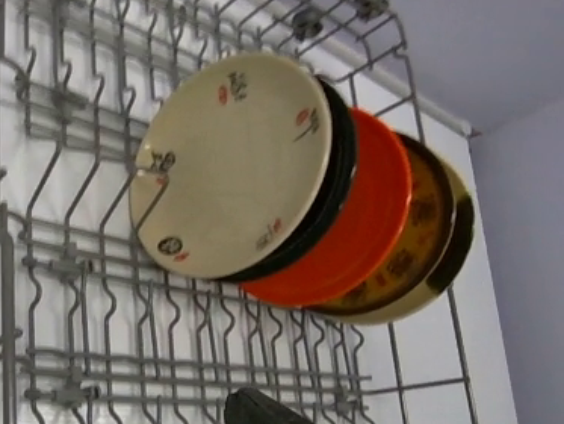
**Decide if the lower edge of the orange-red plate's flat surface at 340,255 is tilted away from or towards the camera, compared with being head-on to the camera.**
towards the camera

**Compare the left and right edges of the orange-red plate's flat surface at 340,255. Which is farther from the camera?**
the left edge

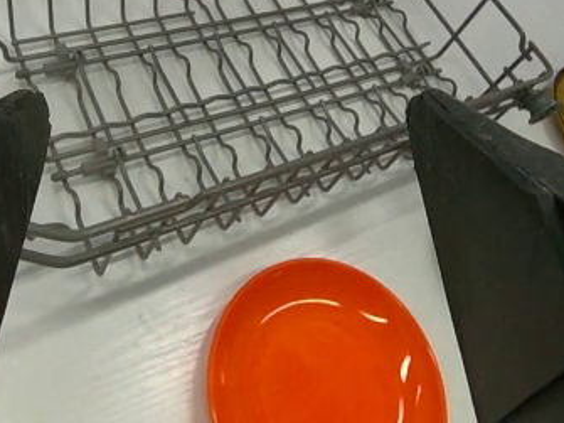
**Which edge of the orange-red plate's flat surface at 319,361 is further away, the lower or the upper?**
the upper edge

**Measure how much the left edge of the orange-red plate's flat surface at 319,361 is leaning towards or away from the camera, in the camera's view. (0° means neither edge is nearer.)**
24 deg towards the camera

